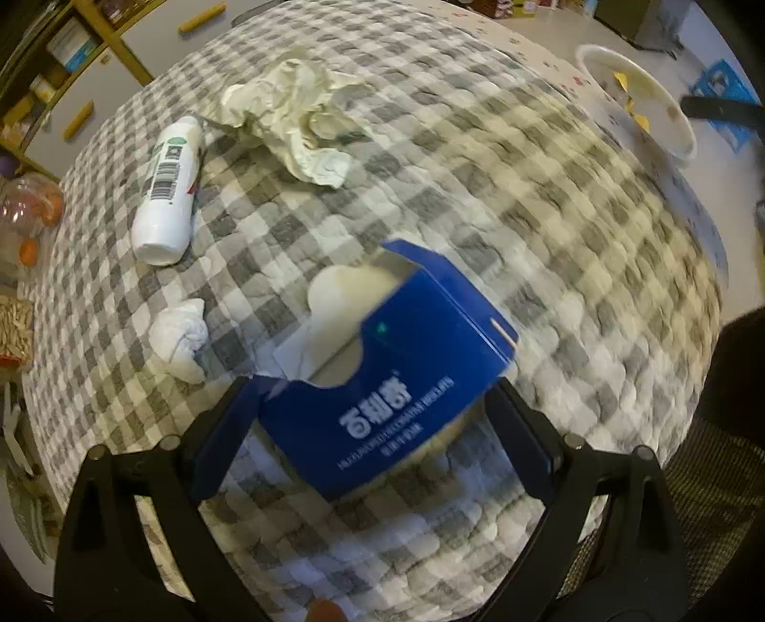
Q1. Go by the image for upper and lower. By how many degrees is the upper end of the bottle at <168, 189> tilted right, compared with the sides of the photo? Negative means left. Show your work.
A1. Ends: upper <189, 115>; lower <157, 265>
Result: 12

